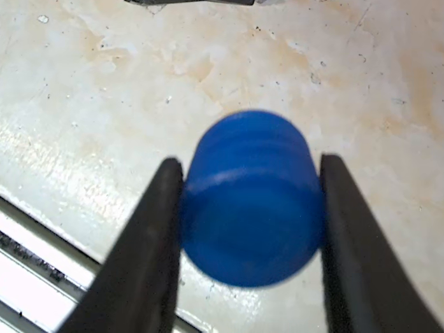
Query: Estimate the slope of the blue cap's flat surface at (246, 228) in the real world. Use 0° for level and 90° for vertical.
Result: 30 degrees
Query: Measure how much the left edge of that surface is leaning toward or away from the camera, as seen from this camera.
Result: 3 degrees away
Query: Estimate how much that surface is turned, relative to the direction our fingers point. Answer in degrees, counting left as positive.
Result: 1
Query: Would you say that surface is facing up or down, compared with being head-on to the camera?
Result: down
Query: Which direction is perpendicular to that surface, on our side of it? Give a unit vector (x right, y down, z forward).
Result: (-0.08, 0.65, -0.76)
